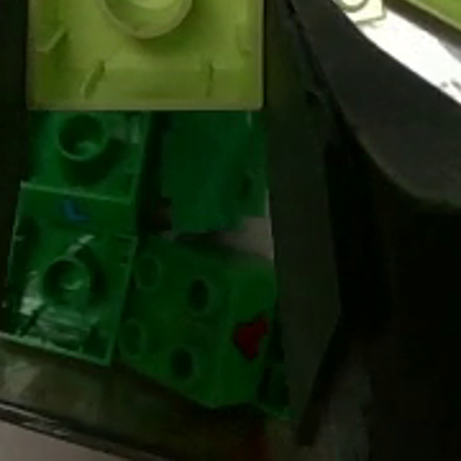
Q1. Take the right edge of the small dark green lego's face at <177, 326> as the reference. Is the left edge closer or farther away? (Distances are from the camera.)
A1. Farther away.

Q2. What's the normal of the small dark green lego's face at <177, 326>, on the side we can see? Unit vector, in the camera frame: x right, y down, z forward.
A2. (-0.27, -0.03, -0.96)

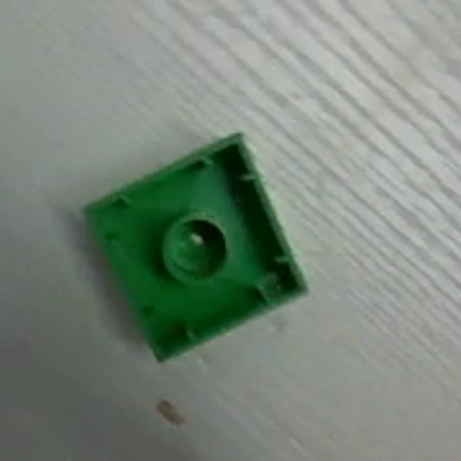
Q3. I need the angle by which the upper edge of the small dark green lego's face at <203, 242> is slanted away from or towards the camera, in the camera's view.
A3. 9 degrees towards the camera.

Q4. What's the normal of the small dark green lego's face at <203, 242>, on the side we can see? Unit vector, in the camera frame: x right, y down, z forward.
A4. (-0.05, 0.14, -0.99)

